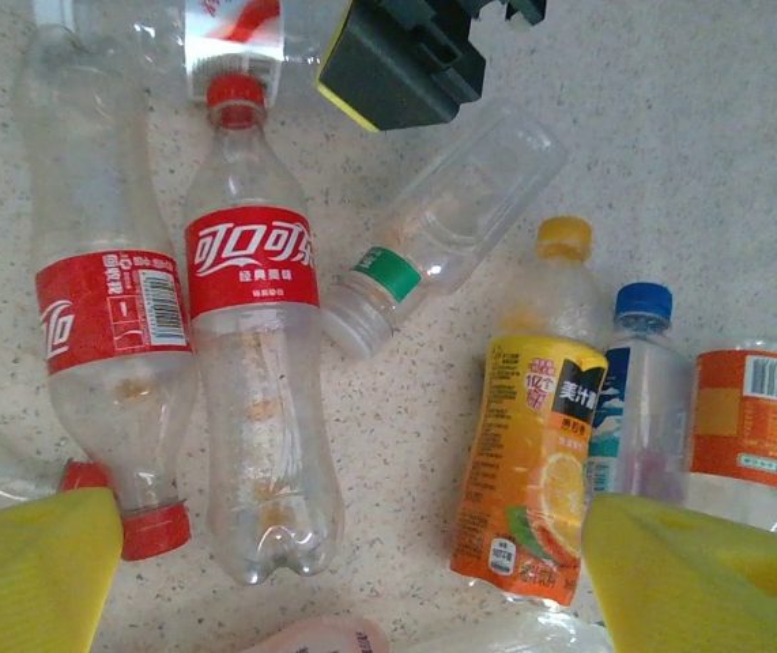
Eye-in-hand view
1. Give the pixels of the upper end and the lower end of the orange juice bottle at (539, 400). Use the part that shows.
(569, 217) and (505, 591)
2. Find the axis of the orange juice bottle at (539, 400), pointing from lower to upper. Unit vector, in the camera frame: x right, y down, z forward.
[0.26, -0.89, 0.36]
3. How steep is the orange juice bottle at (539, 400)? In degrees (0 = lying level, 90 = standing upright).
3°.
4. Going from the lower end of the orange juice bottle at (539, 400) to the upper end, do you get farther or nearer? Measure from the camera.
Farther.
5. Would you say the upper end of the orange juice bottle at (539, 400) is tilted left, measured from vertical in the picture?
No.
